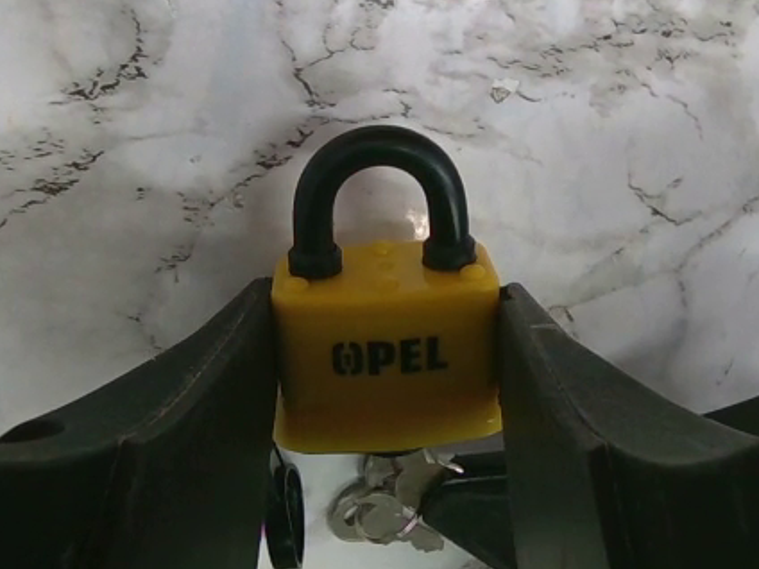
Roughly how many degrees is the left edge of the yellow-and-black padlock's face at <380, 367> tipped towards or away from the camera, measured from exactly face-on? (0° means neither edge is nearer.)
5 deg towards
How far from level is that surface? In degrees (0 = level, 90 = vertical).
19 deg
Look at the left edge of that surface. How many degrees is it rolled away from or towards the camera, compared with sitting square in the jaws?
7 deg towards
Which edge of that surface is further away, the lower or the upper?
lower
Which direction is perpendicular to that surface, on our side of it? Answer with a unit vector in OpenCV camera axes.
x=0.07, y=0.42, z=-0.90
